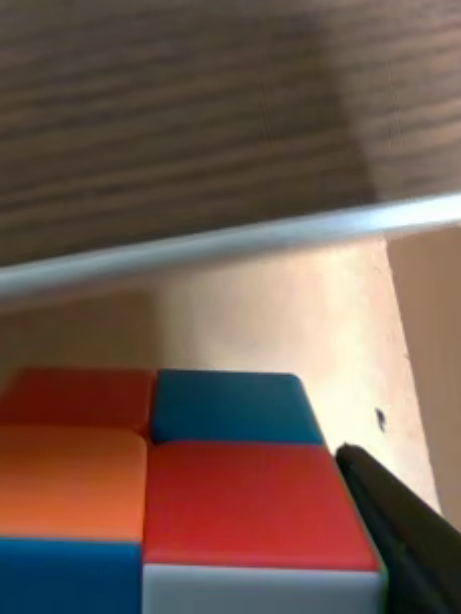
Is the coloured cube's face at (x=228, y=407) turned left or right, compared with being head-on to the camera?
Right.
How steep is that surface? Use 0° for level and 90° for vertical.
71 degrees.
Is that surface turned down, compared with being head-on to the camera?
No.
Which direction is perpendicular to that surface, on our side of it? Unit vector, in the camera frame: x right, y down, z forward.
[0.10, -0.95, -0.29]
